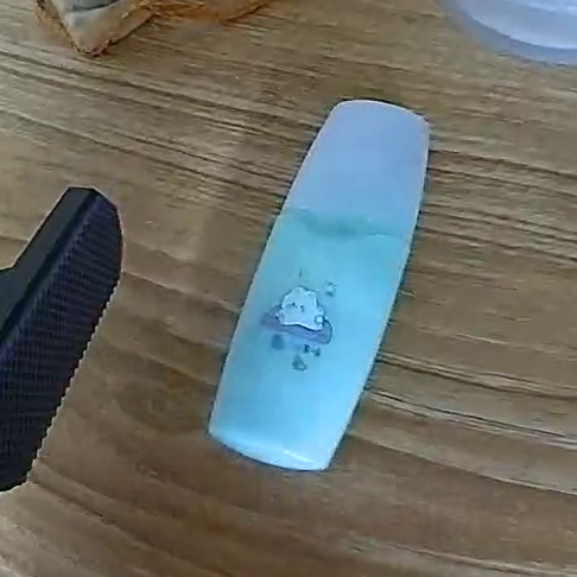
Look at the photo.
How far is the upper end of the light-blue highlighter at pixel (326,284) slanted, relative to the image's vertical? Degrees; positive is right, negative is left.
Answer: 19
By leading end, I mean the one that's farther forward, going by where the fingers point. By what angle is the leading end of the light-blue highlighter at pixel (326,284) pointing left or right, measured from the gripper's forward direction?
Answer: right by 18 degrees
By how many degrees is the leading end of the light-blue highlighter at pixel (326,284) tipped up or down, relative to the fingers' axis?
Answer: up by 30 degrees
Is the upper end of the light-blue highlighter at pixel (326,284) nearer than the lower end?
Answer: no
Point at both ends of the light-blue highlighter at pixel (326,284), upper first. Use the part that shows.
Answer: (388,101) and (263,465)
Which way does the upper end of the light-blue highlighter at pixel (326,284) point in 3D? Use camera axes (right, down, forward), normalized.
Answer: [0.32, -0.88, 0.35]
